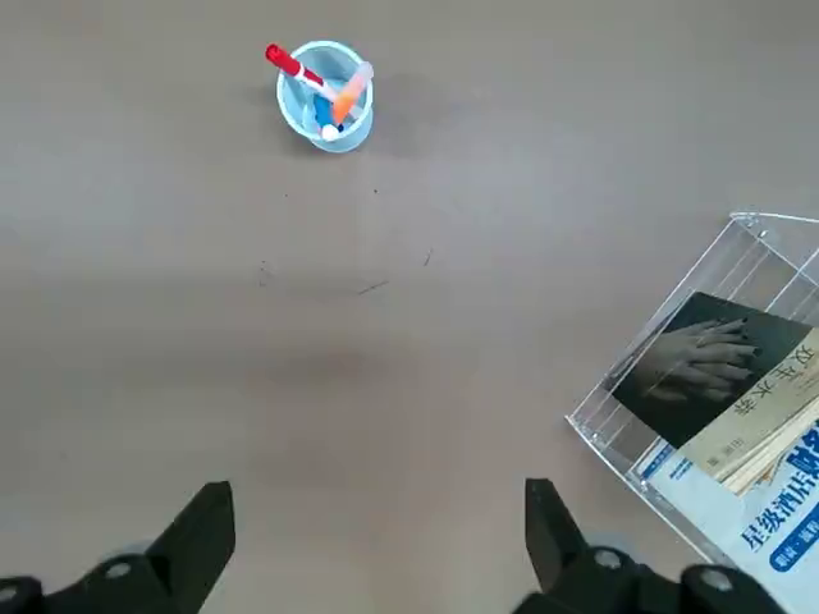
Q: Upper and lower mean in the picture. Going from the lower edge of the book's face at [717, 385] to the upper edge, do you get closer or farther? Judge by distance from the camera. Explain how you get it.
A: Normal (right, down, forward): x=-0.73, y=-0.64, z=-0.23
Result: farther
